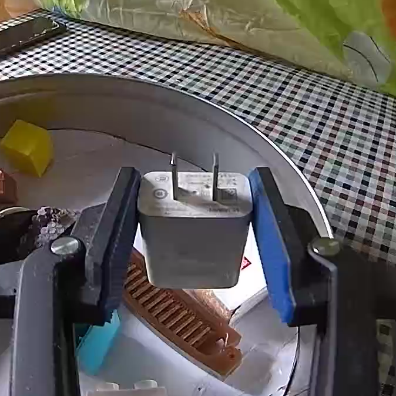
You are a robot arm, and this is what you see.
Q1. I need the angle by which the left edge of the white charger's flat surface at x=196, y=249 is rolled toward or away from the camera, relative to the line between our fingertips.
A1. 1° away.

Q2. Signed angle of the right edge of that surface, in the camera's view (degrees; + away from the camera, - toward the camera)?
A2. -1

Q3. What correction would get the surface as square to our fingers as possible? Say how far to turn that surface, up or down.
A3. Turn it 6° down.

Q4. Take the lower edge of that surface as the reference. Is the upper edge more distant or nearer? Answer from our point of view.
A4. Nearer.

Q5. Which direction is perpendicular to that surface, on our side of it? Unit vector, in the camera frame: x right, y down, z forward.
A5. (-0.01, 0.45, -0.89)

